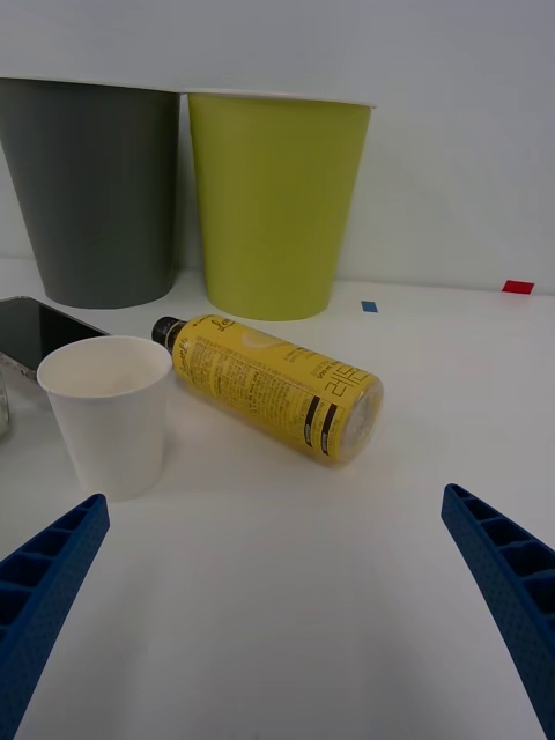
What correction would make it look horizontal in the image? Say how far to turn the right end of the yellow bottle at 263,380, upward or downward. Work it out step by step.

Ends: right 370,433; left 154,326
Result: Turn it 26° up.

